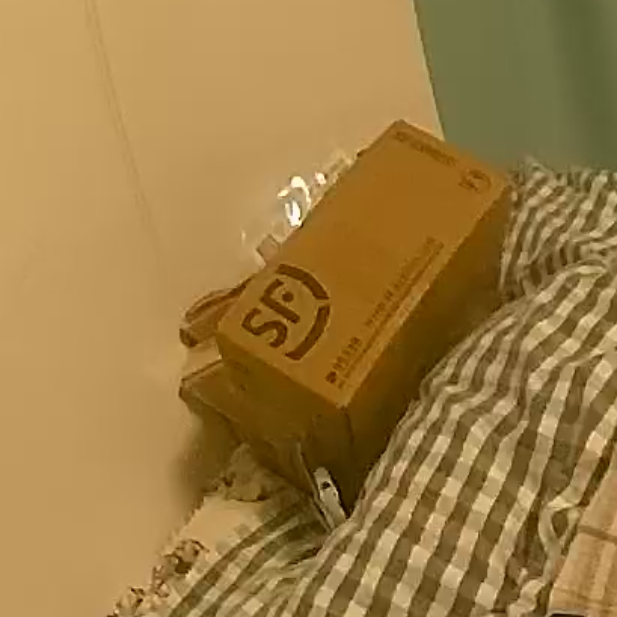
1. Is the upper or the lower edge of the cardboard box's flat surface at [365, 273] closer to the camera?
The lower edge
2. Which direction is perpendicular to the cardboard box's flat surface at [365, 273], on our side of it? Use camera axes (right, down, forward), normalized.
(-0.06, -0.57, -0.82)
